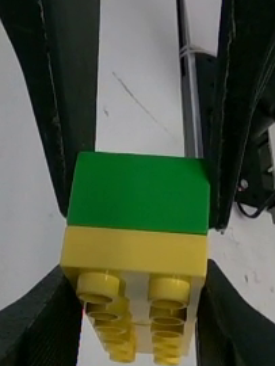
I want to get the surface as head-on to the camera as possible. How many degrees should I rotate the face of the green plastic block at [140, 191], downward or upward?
Turn it downward by 23°.
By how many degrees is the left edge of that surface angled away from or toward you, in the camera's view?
Away from me by 2°.
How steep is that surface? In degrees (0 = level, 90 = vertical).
31°.
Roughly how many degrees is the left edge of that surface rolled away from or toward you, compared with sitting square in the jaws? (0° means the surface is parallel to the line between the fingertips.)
0°.
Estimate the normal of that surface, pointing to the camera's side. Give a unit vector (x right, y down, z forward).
(-0.04, -0.40, -0.92)
